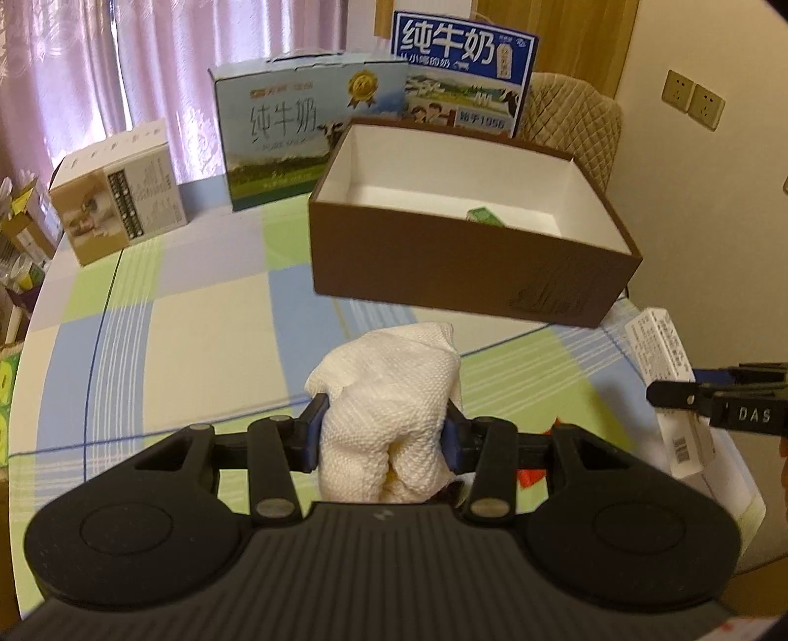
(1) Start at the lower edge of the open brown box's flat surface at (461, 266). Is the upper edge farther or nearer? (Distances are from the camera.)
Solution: nearer
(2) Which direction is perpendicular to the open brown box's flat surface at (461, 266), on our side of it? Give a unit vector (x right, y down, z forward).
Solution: [-0.08, 0.77, -0.64]
